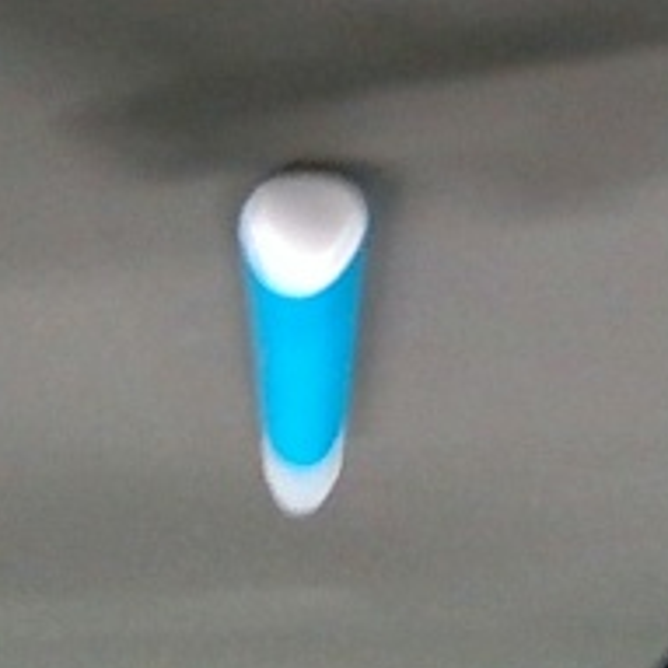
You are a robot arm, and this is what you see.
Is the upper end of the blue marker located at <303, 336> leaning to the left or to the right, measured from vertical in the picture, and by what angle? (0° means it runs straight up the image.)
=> 0°
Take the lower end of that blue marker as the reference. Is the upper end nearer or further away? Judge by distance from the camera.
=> nearer
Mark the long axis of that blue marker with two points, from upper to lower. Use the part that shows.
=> <304, 169> and <303, 515>
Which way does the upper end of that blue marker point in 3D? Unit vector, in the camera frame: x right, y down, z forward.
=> (0.02, -0.34, -0.94)
